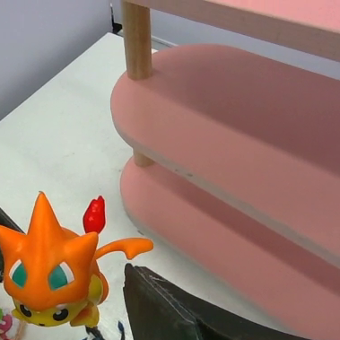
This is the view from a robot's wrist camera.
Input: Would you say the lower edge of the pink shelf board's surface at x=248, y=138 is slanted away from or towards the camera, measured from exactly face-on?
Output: Towards
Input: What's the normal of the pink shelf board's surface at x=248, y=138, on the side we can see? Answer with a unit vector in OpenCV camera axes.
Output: (0.02, -0.61, -0.79)
